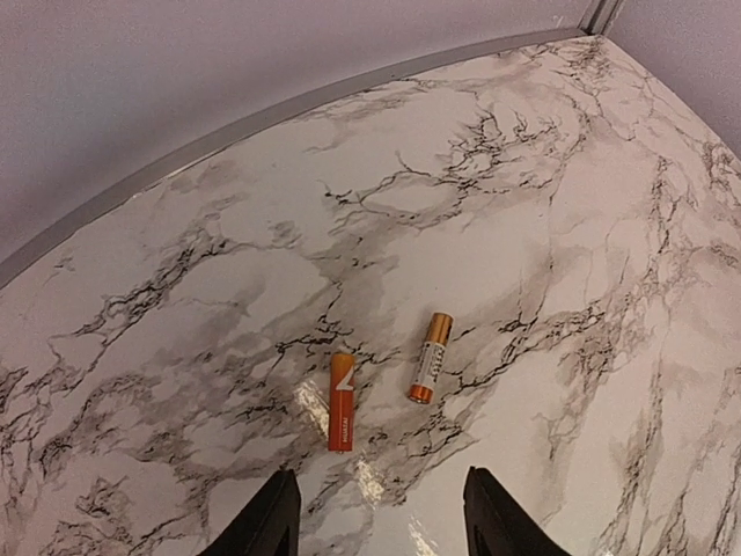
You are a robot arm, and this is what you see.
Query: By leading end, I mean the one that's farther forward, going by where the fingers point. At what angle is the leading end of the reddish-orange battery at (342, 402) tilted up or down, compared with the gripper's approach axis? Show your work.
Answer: Ends: upper (342, 353); lower (342, 451)
Axis, lower to upper (right, down, forward): [-0.01, -0.90, 0.43]
Fingers: [0.02, -0.39, 0.92]
Result: 42 degrees up
